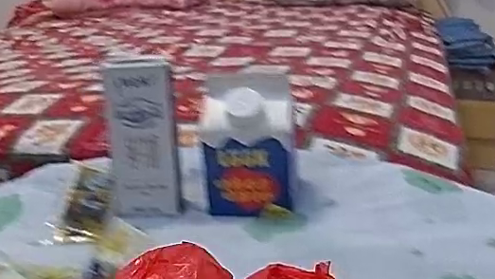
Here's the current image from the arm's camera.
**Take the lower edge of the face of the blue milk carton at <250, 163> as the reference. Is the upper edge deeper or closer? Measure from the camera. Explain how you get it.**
Normal (right, down, forward): x=-0.11, y=0.38, z=-0.92
Result: Closer.

